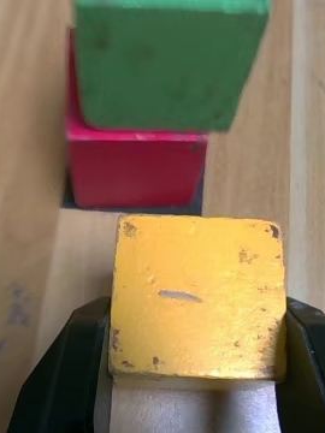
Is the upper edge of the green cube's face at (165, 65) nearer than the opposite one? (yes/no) yes
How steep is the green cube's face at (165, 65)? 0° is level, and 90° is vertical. 90 deg
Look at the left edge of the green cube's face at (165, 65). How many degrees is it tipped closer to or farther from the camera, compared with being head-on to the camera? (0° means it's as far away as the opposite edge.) 3 deg closer
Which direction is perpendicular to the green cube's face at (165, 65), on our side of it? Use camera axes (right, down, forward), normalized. (0.03, 0.88, -0.47)
